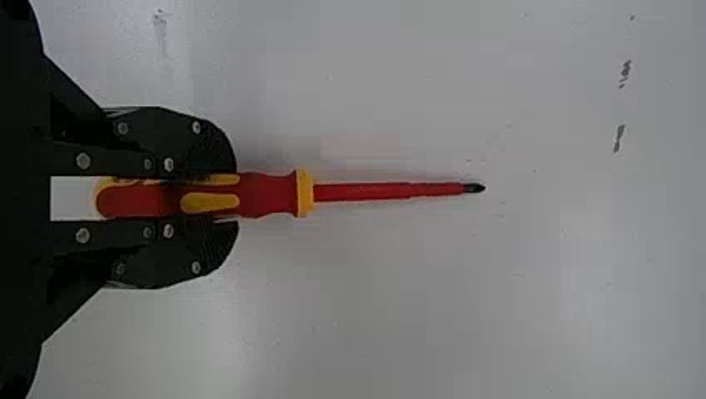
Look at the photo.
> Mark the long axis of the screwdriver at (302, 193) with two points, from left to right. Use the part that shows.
(95, 200) and (483, 188)
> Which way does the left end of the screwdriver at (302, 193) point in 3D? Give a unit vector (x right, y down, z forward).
x=-0.97, y=0.03, z=-0.25
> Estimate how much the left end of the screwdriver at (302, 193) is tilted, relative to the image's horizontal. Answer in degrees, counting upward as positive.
-2
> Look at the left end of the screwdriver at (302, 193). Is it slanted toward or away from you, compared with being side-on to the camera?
toward
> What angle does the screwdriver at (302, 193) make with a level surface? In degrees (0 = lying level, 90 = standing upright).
10°
